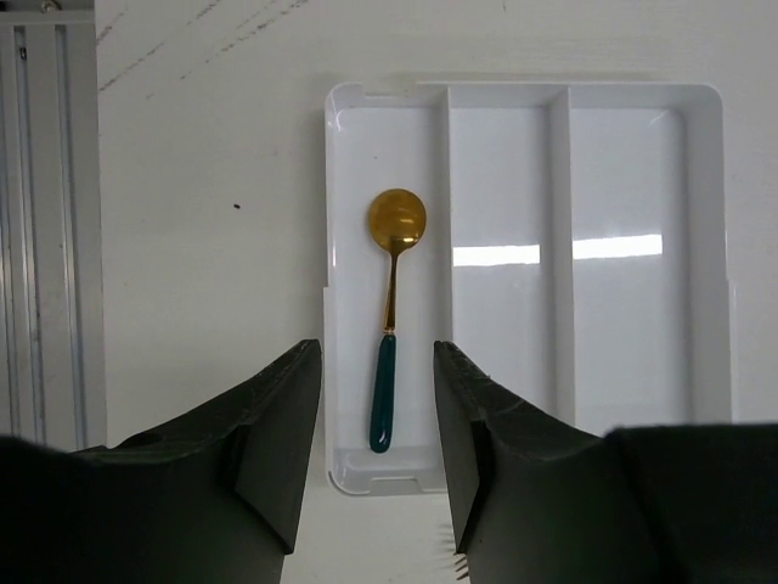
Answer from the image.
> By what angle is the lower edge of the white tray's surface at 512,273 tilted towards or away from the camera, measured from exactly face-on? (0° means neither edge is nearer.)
towards the camera by 3°
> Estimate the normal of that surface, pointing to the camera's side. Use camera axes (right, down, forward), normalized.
(0.03, -0.02, -1.00)
